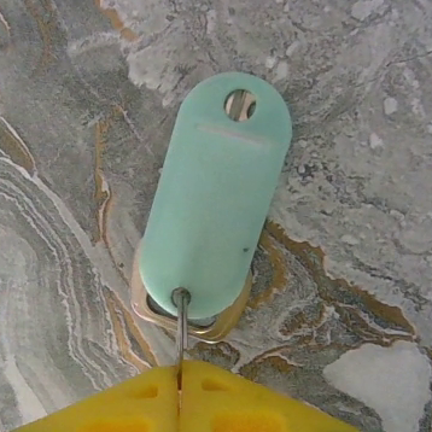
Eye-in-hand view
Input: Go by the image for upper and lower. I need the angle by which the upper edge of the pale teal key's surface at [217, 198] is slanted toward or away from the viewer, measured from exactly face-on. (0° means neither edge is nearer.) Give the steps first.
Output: Normal (right, down, forward): [-0.13, 0.09, -0.99]
Result: 3 deg toward
